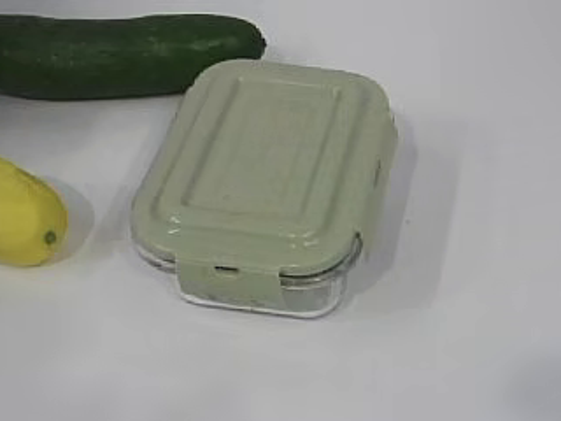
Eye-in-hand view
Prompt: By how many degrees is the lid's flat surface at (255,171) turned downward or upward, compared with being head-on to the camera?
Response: Upward by 48°

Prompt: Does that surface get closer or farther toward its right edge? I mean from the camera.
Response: Closer

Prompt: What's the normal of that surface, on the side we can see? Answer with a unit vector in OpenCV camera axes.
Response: (-0.10, -0.71, -0.69)

